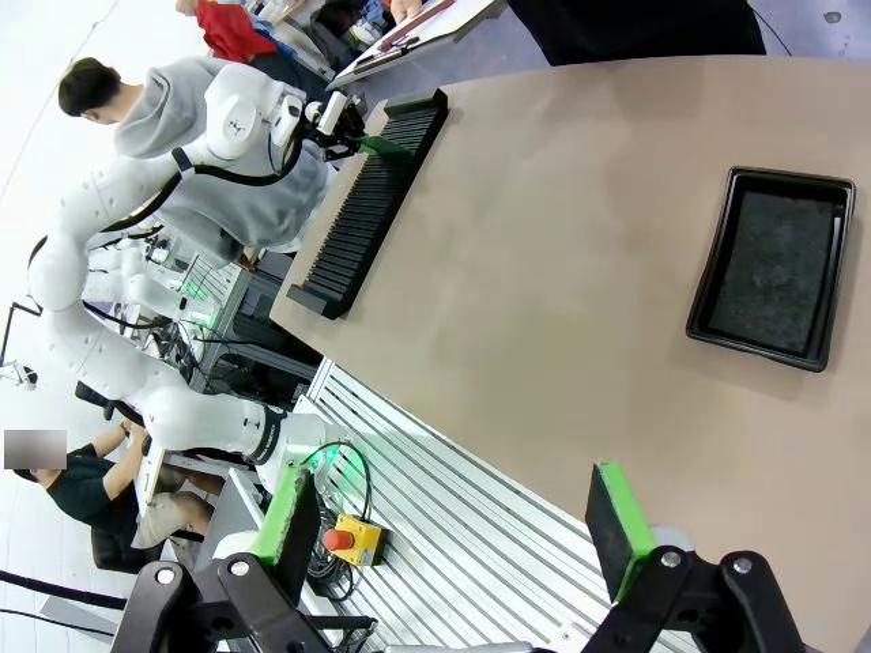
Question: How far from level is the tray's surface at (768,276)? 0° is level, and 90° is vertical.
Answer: 1°

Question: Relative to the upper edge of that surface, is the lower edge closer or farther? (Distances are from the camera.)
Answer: closer

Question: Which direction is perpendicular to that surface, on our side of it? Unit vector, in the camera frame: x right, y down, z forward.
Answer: x=-0.67, y=-0.35, z=-0.65

